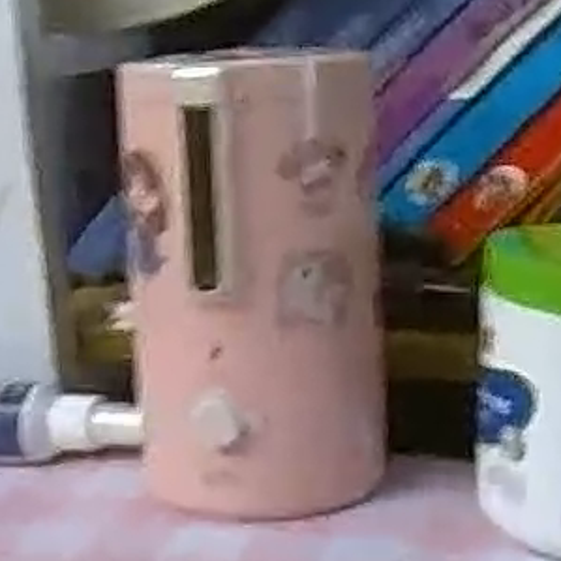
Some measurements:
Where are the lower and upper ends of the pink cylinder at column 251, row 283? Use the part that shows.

column 265, row 518 and column 238, row 51

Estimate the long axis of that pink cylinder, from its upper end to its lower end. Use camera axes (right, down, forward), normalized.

x=0.05, y=0.98, z=0.21

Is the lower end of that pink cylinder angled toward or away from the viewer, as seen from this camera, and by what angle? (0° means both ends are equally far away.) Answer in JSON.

{"direction": "away", "degrees": 13}

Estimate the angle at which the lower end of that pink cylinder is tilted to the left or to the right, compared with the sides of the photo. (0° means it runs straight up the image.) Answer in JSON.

{"direction": "right", "degrees": 3}

